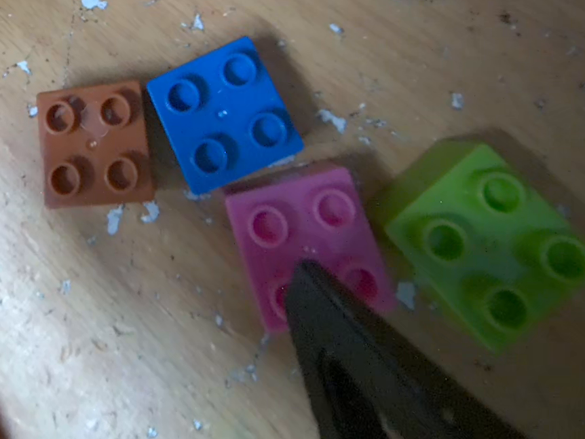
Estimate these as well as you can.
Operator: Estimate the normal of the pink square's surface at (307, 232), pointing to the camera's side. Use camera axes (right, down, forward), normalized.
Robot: (0.24, 0.18, -0.95)
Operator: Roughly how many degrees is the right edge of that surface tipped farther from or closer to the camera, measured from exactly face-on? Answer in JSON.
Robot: {"direction": "farther", "degrees": 16}
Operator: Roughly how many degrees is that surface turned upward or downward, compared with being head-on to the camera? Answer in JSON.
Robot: {"direction": "down", "degrees": 12}
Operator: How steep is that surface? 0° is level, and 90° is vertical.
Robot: 2 degrees
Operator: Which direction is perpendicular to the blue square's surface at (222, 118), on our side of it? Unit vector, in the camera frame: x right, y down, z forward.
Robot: (0.23, 0.14, -0.96)
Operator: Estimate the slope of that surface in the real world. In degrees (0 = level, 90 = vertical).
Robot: 1 degree
